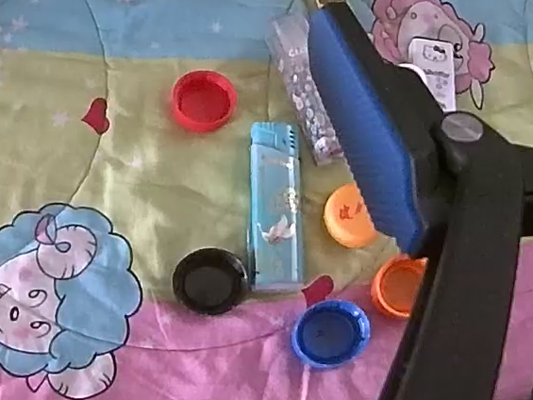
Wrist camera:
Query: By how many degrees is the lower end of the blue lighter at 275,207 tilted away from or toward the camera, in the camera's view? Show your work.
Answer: Ends: lower 276,293; upper 273,121
Axis, upper to lower (right, down, forward): [0.04, 0.93, -0.36]
Result: 21 deg toward
